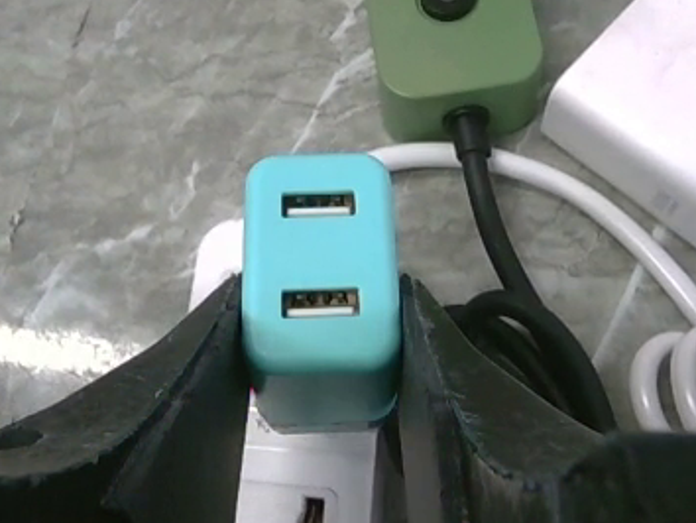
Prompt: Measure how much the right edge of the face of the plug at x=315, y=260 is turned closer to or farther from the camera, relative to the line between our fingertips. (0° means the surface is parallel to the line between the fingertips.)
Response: 0 degrees.

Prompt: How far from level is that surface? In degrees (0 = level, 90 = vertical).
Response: 6 degrees.

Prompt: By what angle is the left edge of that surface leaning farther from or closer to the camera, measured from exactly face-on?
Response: Farther from the camera by 3 degrees.

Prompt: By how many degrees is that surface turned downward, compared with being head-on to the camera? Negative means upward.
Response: -16

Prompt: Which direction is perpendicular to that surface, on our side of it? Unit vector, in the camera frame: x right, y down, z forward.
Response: [-0.01, -0.27, -0.96]

